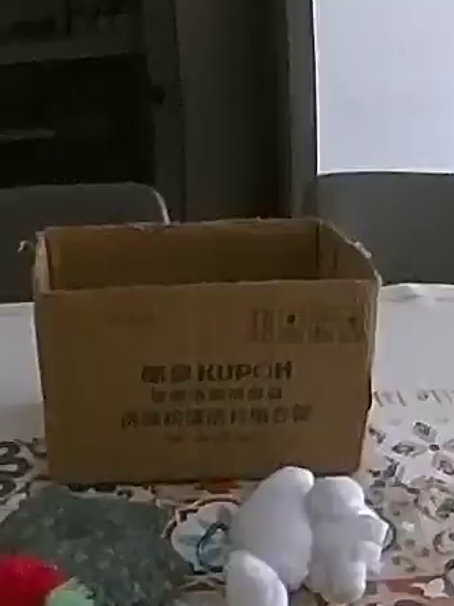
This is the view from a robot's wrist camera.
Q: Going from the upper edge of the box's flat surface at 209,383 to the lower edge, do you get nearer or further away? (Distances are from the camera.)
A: Further away.
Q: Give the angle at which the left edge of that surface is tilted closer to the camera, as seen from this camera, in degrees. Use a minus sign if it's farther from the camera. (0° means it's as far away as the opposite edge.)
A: 8
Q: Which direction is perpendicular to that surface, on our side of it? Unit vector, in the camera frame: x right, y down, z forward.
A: (0.14, 0.38, -0.91)
